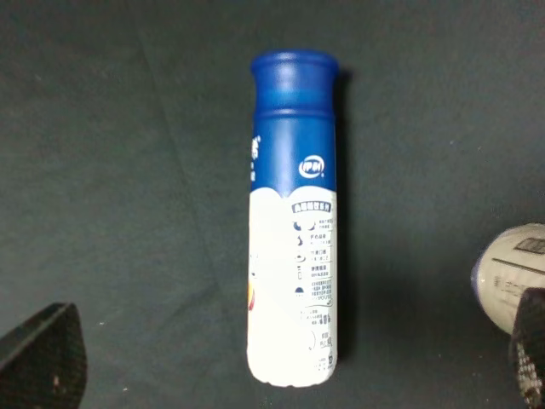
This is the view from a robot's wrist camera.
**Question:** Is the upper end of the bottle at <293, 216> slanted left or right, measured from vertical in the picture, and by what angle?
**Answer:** 0°

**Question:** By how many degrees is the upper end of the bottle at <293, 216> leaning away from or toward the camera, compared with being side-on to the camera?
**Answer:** toward the camera by 3°

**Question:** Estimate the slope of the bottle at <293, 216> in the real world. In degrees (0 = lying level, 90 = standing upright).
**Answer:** 0°

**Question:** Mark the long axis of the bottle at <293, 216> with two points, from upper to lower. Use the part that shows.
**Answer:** <294, 49> and <293, 386>

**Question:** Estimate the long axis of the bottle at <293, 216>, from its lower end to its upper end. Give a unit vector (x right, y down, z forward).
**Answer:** x=0.00, y=-1.00, z=-0.02

